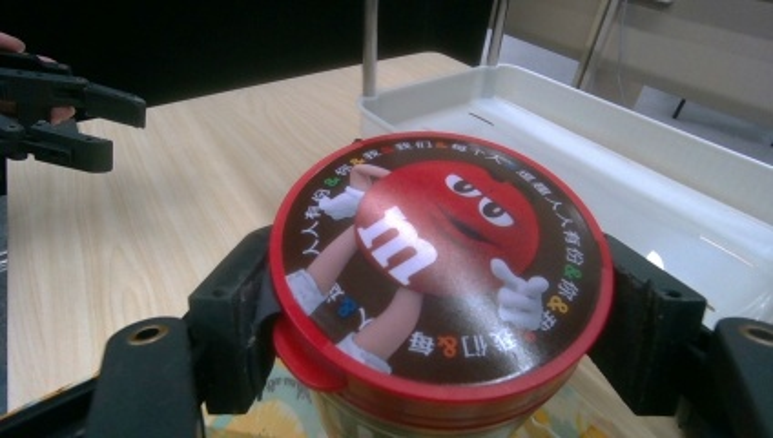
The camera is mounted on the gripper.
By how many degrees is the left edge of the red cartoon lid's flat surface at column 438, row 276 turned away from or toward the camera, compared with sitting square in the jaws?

Toward the camera by 2°.

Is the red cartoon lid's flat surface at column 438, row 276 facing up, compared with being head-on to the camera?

Yes.

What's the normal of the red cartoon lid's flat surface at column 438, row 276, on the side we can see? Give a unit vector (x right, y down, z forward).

x=0.04, y=-0.67, z=-0.74

